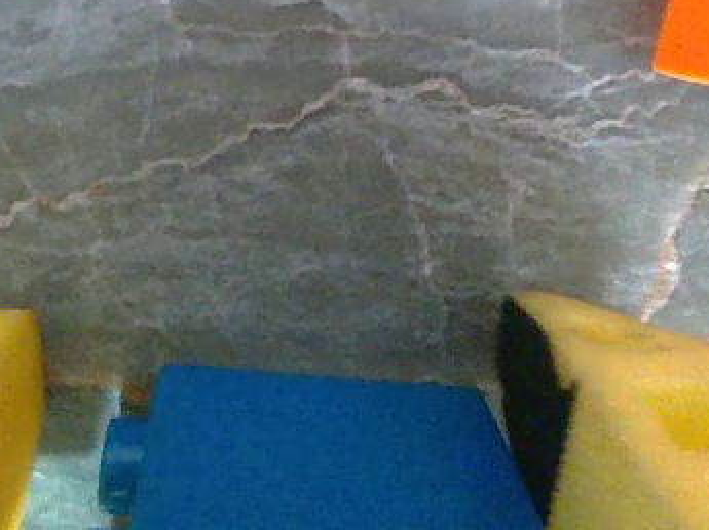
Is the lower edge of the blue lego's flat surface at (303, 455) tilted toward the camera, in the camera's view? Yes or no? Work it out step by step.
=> Normal (right, down, forward): [0.13, -0.86, -0.50]
Result: yes
